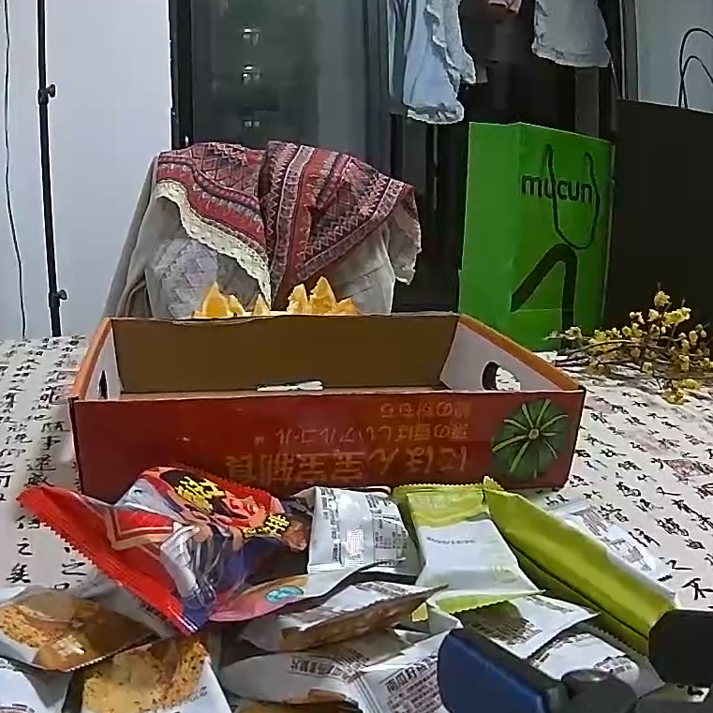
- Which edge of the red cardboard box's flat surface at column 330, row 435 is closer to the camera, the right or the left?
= The left edge.
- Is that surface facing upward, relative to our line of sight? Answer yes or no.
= No.
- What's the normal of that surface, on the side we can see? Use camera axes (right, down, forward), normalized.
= x=0.24, y=0.32, z=-0.92
